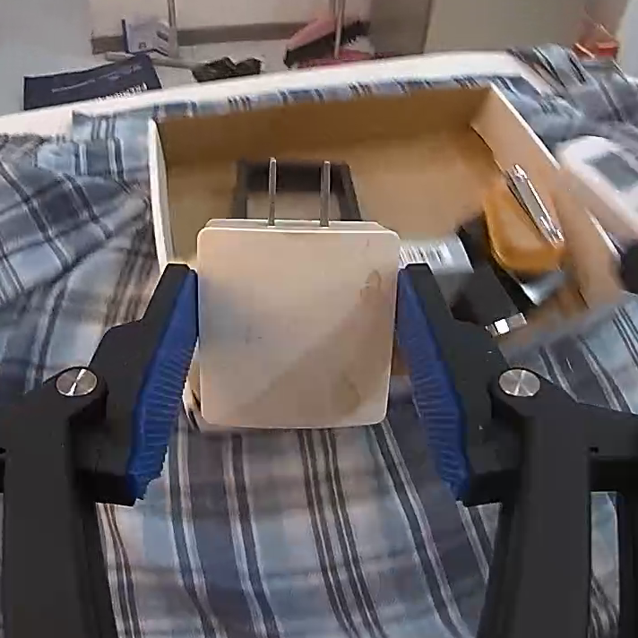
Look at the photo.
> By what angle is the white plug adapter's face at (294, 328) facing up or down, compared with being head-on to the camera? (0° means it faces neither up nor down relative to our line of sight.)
down by 17°
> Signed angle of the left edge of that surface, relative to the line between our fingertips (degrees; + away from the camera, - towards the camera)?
-2
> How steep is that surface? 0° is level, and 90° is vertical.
45°
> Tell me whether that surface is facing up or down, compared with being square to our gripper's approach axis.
up
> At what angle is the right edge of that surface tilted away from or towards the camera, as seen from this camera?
away by 2°
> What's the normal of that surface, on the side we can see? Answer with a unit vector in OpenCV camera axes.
x=0.08, y=0.28, z=-0.96
